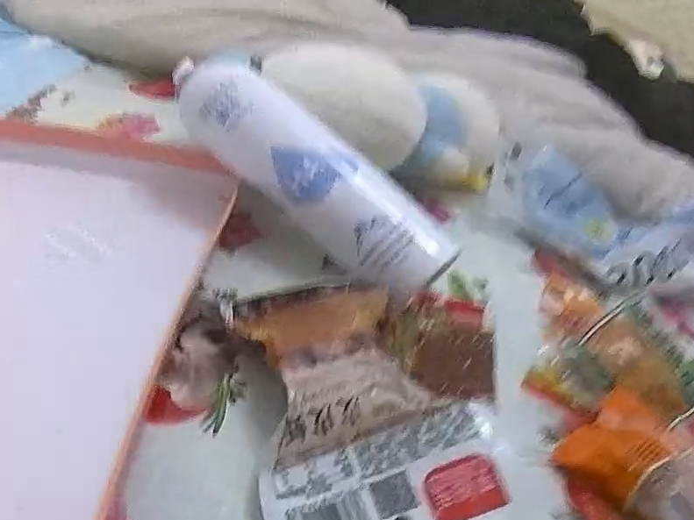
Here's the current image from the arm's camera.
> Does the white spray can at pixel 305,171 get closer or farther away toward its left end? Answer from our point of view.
Farther away.
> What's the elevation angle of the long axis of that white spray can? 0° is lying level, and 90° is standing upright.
14 deg.
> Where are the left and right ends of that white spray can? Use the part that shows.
179,66 and 428,284
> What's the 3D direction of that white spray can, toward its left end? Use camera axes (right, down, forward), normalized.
(-0.70, -0.68, 0.20)
